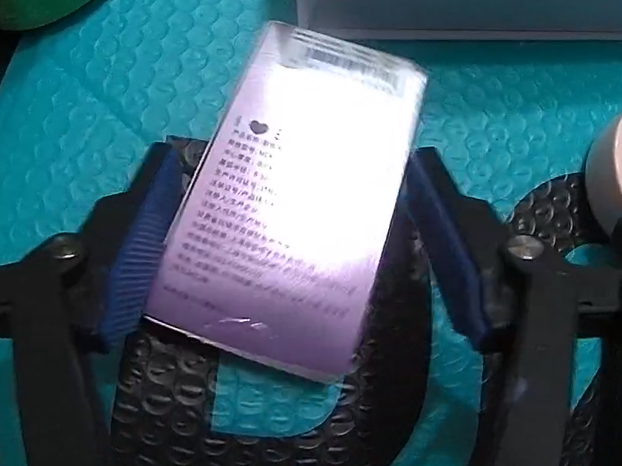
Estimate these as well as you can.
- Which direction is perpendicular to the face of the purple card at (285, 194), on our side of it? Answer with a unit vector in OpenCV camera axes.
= [0.12, -0.13, -0.98]
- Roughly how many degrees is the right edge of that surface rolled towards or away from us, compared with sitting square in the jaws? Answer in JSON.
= {"direction": "away", "degrees": 3}
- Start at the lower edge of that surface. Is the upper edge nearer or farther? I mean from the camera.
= farther
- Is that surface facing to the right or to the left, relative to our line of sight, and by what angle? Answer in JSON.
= {"direction": "right", "degrees": 4}
